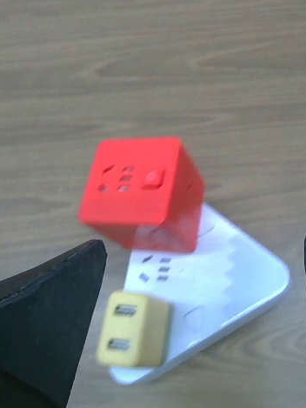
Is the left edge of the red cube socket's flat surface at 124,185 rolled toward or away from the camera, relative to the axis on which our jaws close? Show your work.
Normal (right, down, forward): (-0.38, -0.41, -0.83)
Line between the fingertips: (0.98, -0.01, -0.19)
Result: Away.
